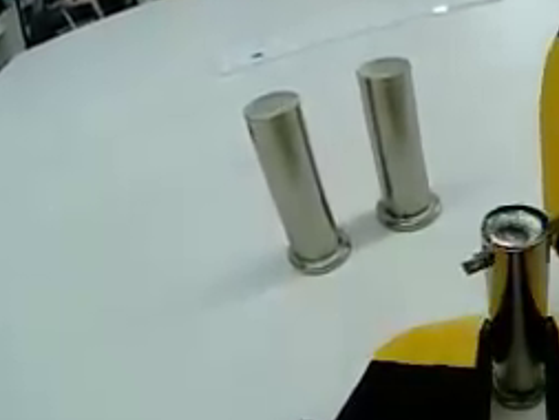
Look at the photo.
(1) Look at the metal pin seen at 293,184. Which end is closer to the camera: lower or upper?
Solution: Upper.
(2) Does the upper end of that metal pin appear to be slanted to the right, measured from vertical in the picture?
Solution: No.
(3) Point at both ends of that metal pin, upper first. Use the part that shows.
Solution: 265,95 and 327,271
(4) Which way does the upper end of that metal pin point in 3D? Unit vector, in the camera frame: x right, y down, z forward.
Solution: [-0.31, -0.77, -0.56]
